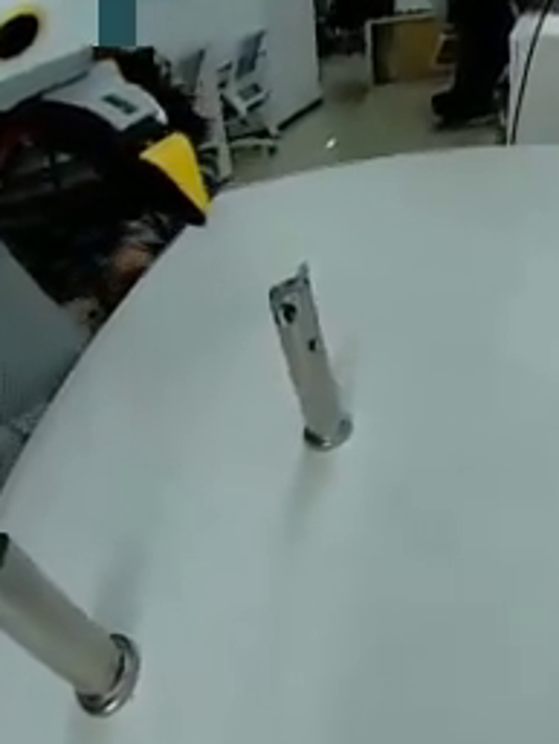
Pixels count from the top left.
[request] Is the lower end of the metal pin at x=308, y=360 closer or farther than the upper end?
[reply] Farther.
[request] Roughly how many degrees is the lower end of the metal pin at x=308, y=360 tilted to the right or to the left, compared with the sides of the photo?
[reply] 15 deg right.
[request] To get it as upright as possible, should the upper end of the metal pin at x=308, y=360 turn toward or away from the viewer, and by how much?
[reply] 0 deg.
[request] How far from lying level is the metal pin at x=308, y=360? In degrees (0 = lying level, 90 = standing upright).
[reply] 89 deg.
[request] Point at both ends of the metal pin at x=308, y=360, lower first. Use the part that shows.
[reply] x=334, y=449 and x=285, y=271
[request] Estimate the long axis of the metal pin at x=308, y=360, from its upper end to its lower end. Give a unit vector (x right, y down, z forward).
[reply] [0.29, 0.80, 0.53]
